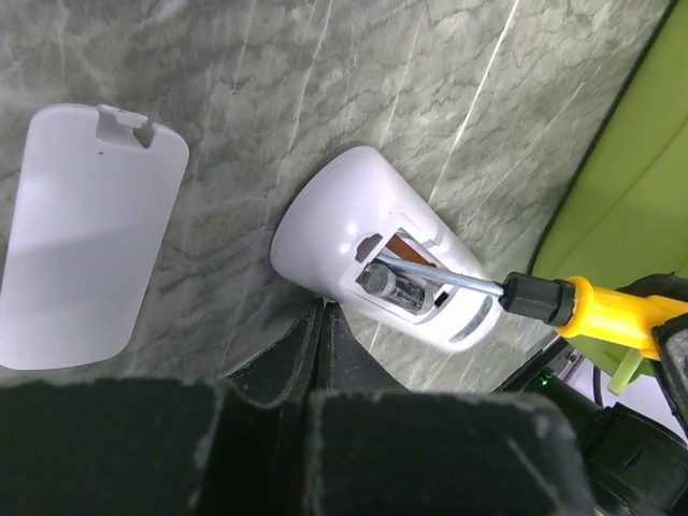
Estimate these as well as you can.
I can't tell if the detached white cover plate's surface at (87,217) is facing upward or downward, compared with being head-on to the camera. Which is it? down
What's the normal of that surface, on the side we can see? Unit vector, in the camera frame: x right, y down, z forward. x=0.48, y=0.67, z=-0.56
